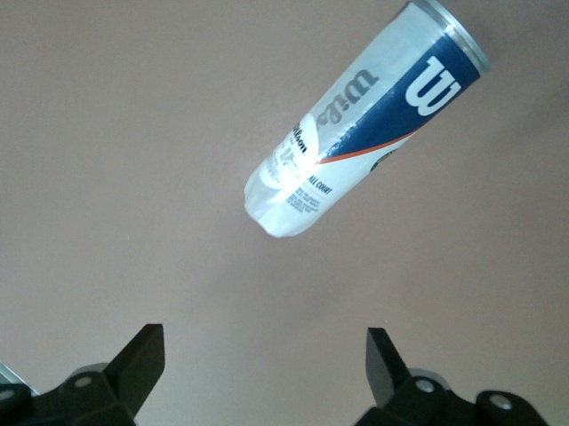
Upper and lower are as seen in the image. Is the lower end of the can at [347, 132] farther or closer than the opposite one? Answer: farther
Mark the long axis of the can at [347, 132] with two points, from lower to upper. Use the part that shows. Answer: [256, 223] and [458, 20]
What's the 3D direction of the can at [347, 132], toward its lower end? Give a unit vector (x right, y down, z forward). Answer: [-0.63, 0.61, 0.47]
